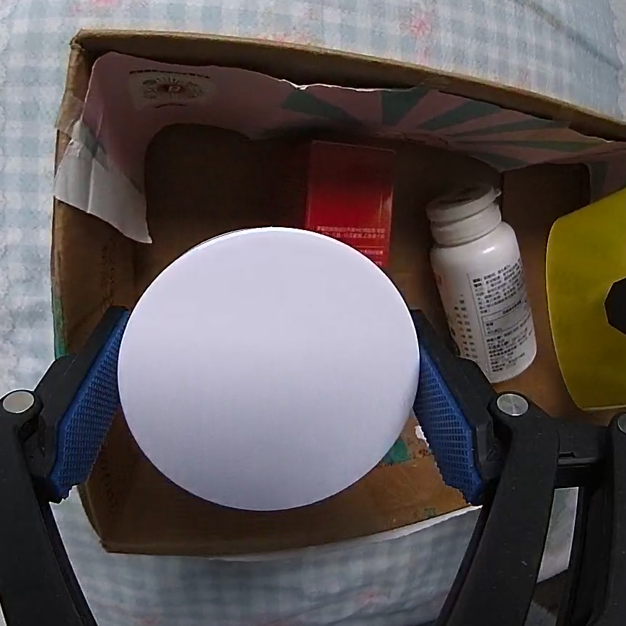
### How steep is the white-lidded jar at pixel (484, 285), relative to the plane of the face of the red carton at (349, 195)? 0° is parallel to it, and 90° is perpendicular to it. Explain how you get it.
Ends: upper (457, 190); lower (504, 380)
Axis, lower to upper (right, down, forward): [-0.33, -0.90, -0.29]
Other normal: [0.33, 0.25, -0.91]
Result: 4 degrees

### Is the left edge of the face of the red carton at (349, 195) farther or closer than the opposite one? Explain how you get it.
Normal (right, down, forward): [0.33, 0.25, -0.91]
Result: closer

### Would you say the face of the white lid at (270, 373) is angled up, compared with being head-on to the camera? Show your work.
Normal (right, down, forward): [0.20, 0.21, -0.96]
Result: nope

